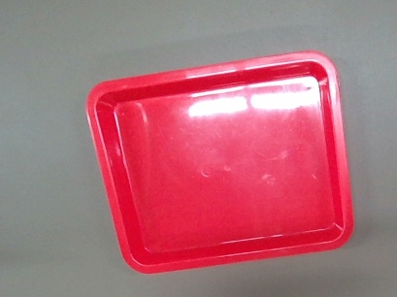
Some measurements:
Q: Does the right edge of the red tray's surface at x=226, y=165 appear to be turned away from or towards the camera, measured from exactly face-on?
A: towards the camera
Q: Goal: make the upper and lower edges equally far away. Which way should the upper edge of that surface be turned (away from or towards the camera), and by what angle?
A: turn it 2 deg away from the camera
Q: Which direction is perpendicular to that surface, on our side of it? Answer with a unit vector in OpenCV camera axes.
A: [-0.23, -0.01, -0.97]
